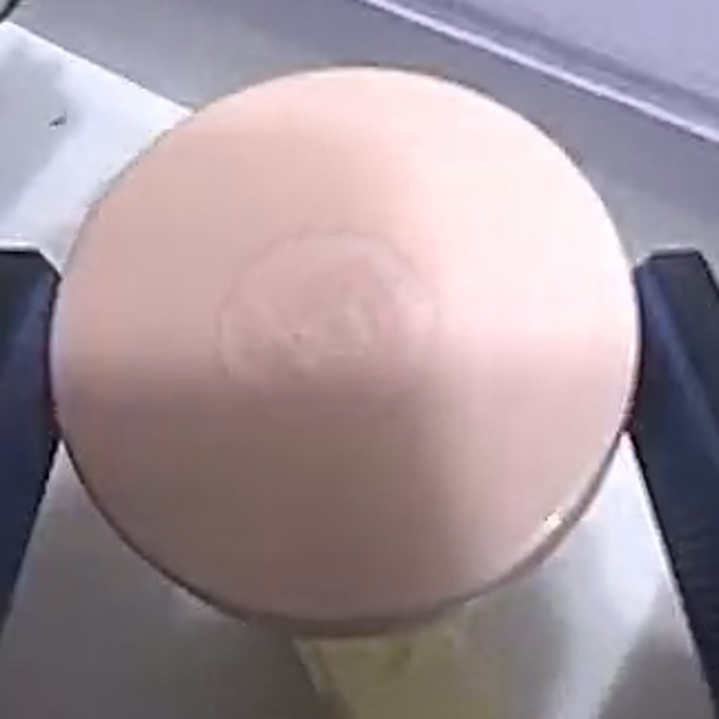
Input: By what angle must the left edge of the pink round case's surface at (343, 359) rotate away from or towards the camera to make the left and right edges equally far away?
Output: turn it towards the camera by 8 degrees
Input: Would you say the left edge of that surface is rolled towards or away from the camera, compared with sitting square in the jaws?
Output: away from the camera
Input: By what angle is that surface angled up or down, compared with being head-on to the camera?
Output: up by 16 degrees
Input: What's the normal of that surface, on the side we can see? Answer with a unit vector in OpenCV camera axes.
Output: [-0.12, -0.27, -0.96]
